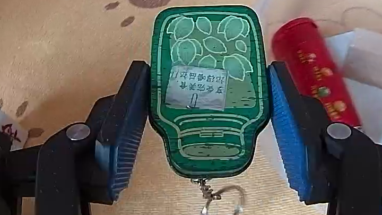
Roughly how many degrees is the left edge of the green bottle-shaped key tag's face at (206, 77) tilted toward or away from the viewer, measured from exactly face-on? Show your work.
Normal (right, down, forward): [-0.09, -0.27, -0.96]
Result: 3° away from the viewer.
